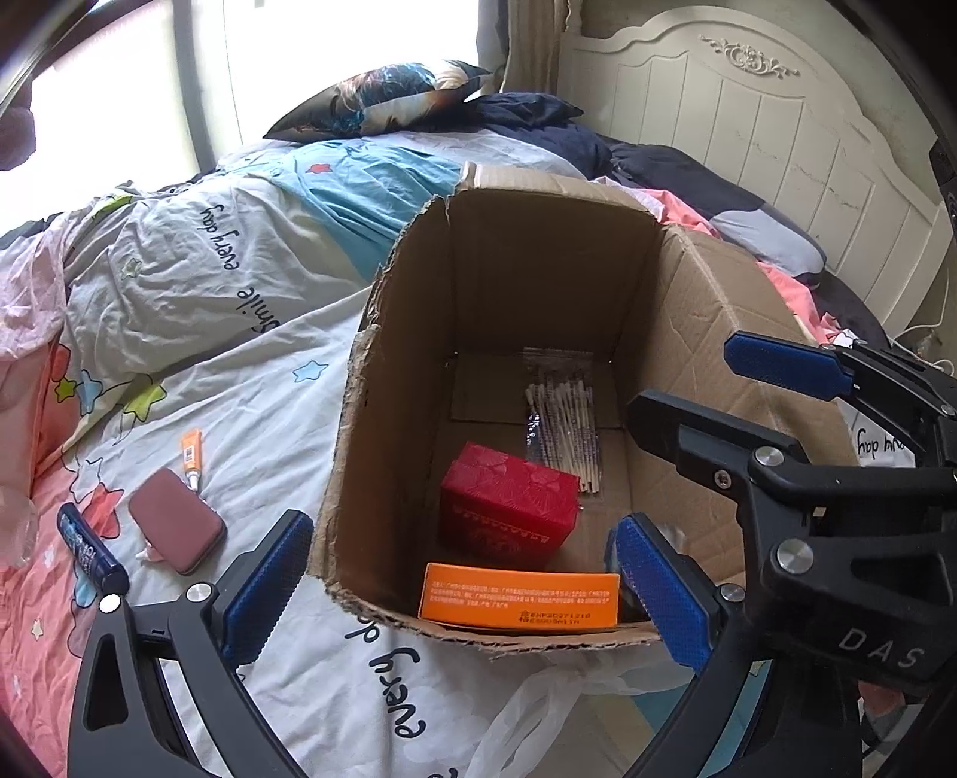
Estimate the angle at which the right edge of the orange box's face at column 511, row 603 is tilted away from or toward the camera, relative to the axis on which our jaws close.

0 degrees.

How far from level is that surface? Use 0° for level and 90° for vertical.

3 degrees.

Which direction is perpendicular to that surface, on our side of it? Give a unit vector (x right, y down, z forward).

(0.05, -0.60, -0.79)

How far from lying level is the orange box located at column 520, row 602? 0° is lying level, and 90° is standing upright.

0 degrees.

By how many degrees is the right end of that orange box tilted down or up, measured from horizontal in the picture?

4 degrees down.

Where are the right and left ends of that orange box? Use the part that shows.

column 618, row 604 and column 422, row 591

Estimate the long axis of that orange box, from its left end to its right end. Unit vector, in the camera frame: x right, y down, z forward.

(0.99, 0.11, -0.02)

